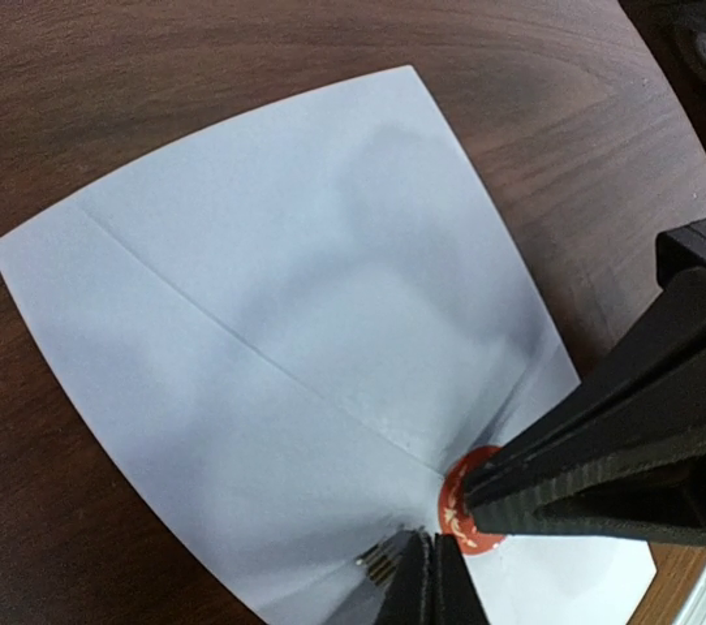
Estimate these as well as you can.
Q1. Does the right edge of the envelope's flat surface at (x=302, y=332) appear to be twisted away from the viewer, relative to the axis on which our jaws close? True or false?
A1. true

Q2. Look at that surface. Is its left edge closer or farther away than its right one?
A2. closer

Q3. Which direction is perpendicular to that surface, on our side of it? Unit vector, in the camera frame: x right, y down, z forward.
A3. [0.40, -0.12, -0.91]

